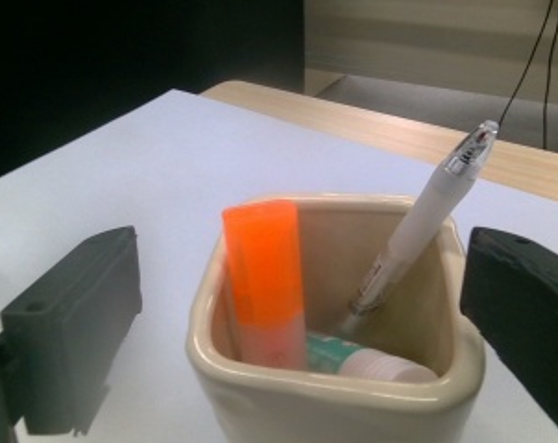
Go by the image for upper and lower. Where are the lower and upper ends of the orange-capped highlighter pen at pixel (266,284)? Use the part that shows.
(275,371) and (257,201)
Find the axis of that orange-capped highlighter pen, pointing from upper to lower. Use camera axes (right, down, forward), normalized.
x=0.09, y=0.96, z=0.27
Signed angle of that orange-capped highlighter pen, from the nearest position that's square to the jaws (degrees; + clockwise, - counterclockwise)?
-6
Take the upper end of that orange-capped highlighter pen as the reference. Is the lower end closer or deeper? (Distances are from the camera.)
Deeper.
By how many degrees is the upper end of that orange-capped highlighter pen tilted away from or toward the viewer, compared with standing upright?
24° away.
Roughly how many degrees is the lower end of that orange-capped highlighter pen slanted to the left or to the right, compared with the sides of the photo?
6° right.
